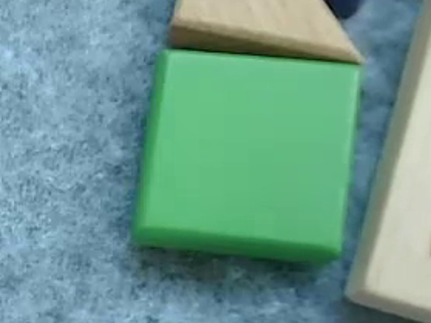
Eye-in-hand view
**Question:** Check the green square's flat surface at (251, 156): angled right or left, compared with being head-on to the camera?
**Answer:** Right.

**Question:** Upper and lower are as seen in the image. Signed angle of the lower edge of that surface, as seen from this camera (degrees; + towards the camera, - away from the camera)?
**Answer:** 21

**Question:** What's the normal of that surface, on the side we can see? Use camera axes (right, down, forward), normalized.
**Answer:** x=0.22, y=-0.35, z=-0.91

